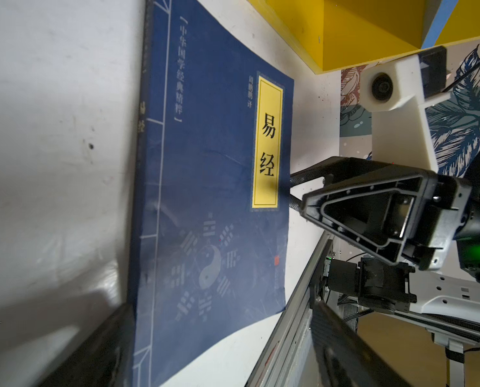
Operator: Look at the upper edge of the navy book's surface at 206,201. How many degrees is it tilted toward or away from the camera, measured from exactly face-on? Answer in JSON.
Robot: {"direction": "toward", "degrees": 8}
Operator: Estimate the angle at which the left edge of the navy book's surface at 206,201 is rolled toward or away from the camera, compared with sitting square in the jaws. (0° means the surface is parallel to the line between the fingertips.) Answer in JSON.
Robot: {"direction": "toward", "degrees": 46}
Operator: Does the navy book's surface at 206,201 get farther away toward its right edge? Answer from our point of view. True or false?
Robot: True
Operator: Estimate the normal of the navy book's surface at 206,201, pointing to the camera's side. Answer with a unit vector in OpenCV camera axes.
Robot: (0.78, 0.07, -0.62)
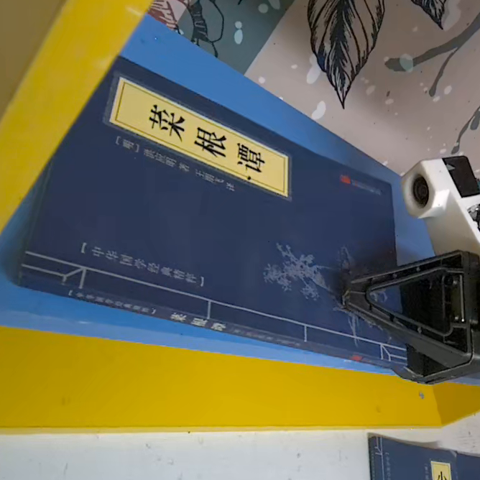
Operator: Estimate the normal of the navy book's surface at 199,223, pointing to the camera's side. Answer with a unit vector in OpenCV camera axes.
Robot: (0.51, -0.48, -0.71)
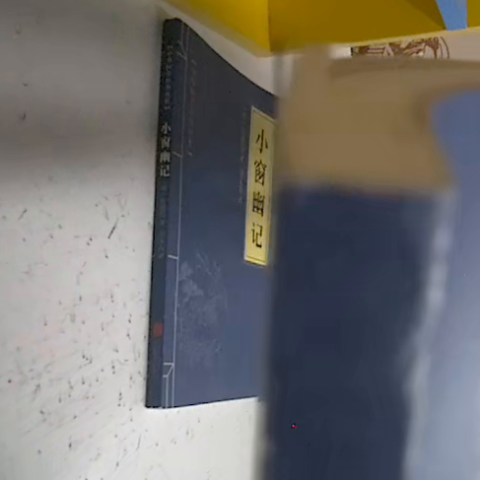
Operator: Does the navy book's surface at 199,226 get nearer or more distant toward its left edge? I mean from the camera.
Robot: Nearer
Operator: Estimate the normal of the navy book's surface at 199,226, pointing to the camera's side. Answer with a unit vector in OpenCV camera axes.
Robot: (0.90, -0.04, -0.44)
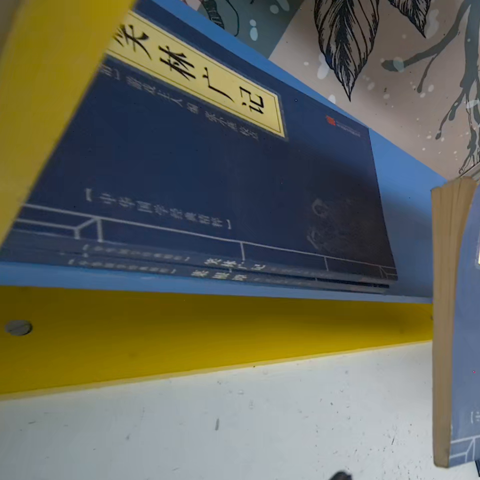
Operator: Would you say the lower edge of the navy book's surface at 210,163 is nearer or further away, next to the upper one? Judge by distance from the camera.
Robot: Nearer
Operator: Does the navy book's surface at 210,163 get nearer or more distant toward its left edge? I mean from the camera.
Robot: Nearer
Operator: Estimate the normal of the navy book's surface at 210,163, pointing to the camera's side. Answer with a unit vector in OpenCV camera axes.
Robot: (0.47, -0.44, -0.77)
